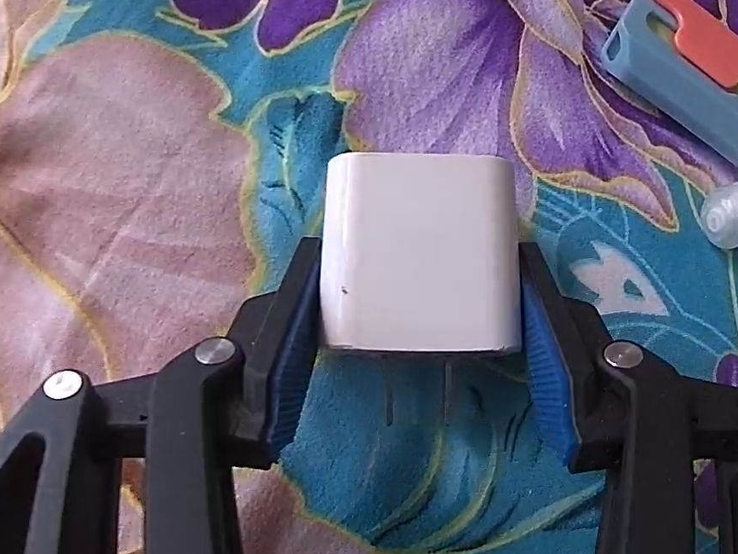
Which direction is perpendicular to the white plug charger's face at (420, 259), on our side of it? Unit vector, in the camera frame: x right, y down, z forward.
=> (-0.07, -0.20, -0.98)
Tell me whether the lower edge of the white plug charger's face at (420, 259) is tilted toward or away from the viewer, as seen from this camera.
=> toward
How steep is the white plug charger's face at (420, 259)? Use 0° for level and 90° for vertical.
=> 8°
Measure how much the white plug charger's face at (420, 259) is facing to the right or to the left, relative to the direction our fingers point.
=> 0°
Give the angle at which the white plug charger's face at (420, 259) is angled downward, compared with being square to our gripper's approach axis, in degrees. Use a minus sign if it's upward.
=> -45
